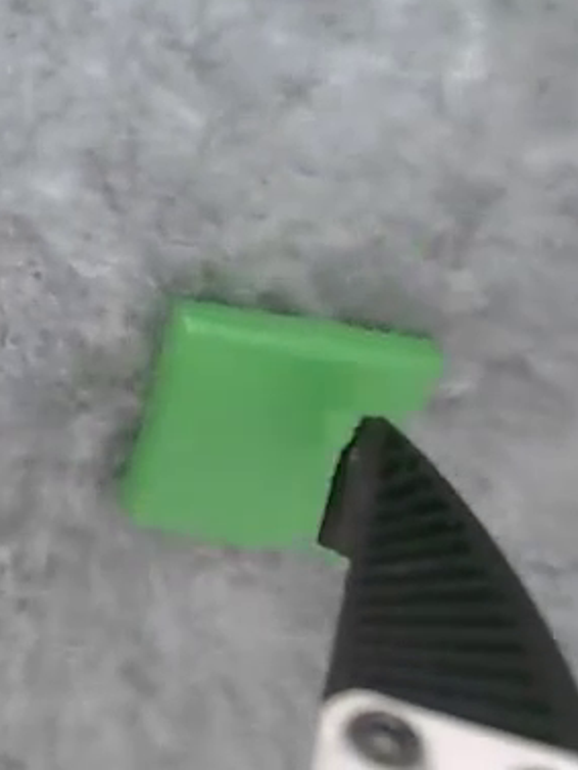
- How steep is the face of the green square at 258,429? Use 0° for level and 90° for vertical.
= 2°.
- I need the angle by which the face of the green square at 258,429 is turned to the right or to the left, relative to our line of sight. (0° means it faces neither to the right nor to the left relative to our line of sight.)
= Right by 18°.
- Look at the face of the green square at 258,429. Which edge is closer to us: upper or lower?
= Upper.
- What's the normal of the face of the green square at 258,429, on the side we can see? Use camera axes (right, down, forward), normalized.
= x=0.29, y=0.52, z=-0.80
